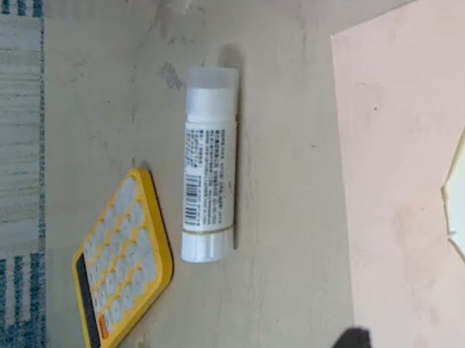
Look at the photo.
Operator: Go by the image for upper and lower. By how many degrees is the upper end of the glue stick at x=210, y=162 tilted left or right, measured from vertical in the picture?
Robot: Right by 2°.
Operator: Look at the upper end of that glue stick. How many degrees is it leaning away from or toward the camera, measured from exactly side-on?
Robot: Toward by 8°.
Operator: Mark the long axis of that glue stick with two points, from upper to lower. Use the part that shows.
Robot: x=214, y=66 and x=206, y=262
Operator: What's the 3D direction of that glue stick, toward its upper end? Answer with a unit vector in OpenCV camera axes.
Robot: (0.00, -0.99, -0.16)
